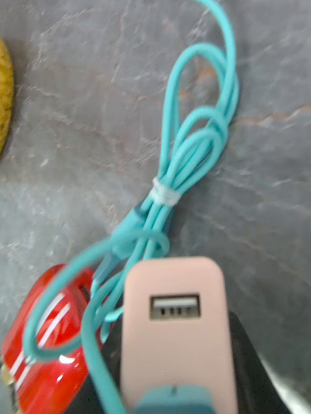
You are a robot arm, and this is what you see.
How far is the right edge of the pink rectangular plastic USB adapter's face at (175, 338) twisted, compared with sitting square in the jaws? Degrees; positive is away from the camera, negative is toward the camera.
0

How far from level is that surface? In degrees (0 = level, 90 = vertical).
39°.

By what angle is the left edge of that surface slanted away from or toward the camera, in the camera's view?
0°.

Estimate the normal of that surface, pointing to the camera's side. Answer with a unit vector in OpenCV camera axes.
[-0.08, -0.33, -0.94]

